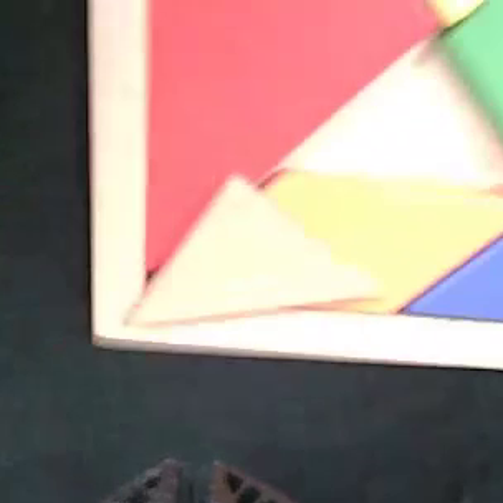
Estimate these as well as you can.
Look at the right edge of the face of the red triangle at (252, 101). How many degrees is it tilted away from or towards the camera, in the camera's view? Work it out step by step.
Normal (right, down, forward): [0.03, 0.24, -0.97]
Result: Away from the camera by 2 degrees
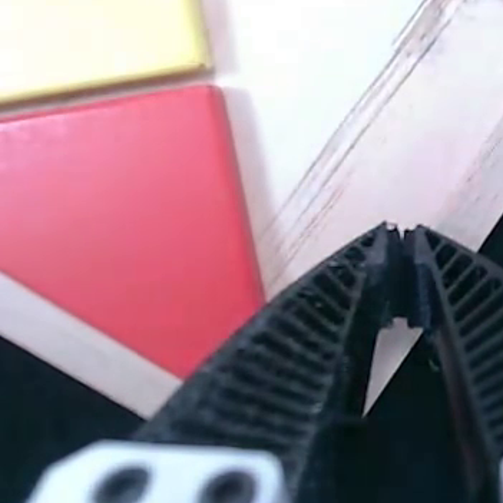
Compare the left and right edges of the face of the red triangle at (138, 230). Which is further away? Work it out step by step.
Normal (right, down, forward): [-0.18, 0.20, -0.96]
Result: The left edge
